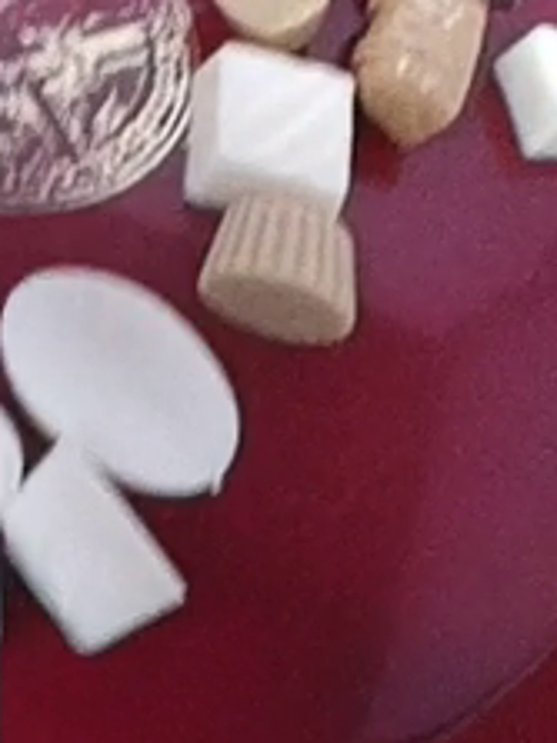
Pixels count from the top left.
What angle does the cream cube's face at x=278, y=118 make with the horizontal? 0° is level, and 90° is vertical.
4 degrees
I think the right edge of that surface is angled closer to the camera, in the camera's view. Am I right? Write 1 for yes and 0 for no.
0
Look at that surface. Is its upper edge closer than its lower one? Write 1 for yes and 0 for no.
0
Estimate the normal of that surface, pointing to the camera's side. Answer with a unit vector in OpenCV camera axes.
x=0.25, y=-0.24, z=-0.94
